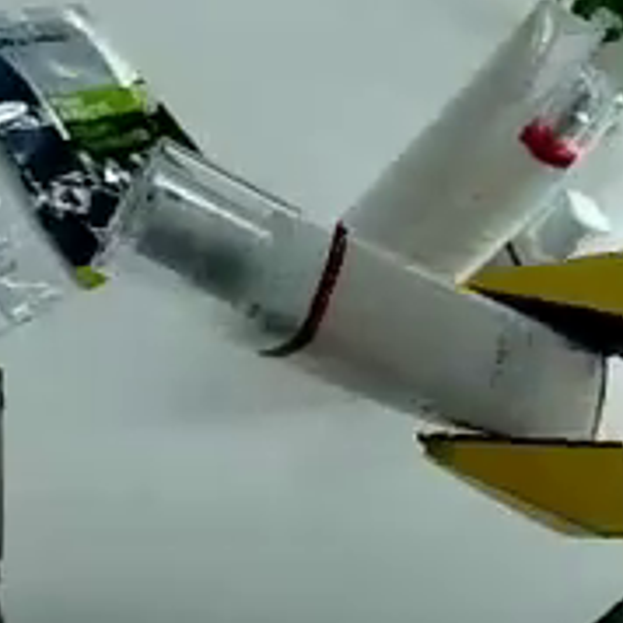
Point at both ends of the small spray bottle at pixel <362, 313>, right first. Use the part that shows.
<600, 420> and <132, 186>
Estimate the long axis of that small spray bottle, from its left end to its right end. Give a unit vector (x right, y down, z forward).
[0.82, 0.42, 0.38]
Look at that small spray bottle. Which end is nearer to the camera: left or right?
left
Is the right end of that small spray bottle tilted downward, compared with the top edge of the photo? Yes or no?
yes
